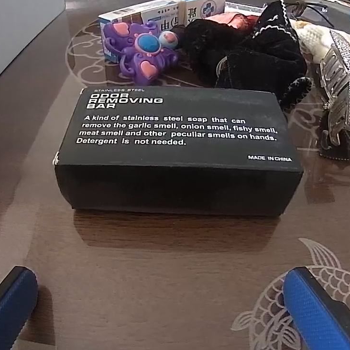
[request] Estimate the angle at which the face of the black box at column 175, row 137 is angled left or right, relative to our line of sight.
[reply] right by 3°
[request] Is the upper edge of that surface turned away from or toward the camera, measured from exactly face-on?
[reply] away
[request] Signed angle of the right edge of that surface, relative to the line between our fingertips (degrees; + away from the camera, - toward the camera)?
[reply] -2
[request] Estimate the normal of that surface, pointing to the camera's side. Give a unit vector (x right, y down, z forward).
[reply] x=0.03, y=-0.64, z=-0.77
